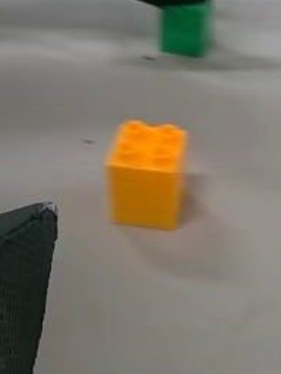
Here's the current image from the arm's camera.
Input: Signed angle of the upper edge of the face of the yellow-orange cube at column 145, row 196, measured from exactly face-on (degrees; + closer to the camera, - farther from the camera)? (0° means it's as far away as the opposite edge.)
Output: 44
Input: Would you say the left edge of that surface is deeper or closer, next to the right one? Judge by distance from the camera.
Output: deeper
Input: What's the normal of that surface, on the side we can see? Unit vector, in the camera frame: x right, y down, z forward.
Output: (-0.19, 0.67, -0.72)
